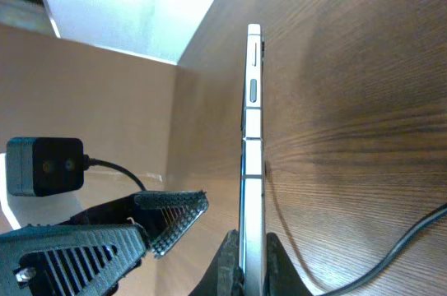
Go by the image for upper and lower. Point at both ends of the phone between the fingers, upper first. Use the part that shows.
x=254, y=24 and x=250, y=295

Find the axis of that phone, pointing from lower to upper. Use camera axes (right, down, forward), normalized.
[0.08, -0.82, 0.57]

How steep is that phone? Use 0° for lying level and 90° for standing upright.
10°

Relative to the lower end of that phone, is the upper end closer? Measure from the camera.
no

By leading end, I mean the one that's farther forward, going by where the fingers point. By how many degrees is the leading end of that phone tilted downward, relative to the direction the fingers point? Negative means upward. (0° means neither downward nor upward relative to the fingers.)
-30

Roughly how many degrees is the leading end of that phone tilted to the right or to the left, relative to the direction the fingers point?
0°

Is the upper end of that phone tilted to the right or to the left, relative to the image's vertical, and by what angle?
1° right

